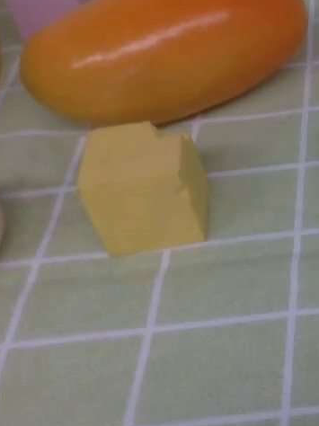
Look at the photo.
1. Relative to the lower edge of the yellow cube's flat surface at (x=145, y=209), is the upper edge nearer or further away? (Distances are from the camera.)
nearer
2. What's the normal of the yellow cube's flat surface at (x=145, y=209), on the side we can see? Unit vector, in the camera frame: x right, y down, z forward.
(-0.07, 0.67, -0.74)
